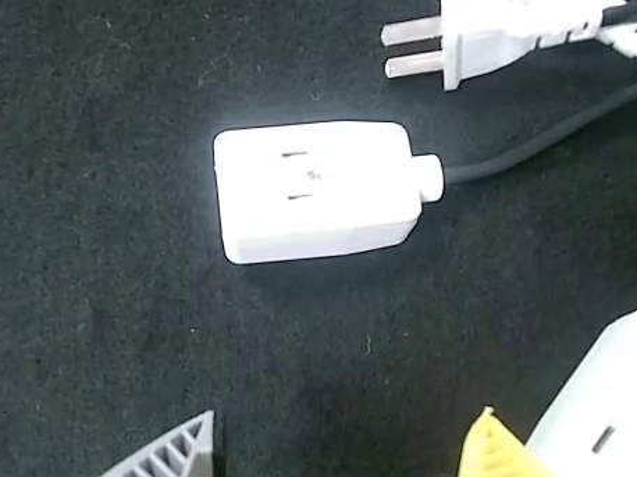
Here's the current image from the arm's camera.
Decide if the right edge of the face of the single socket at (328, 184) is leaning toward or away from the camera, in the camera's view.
Away
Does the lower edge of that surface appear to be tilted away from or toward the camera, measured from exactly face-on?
Toward
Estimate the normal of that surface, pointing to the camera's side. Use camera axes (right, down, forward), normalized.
x=0.14, y=-0.37, z=-0.92
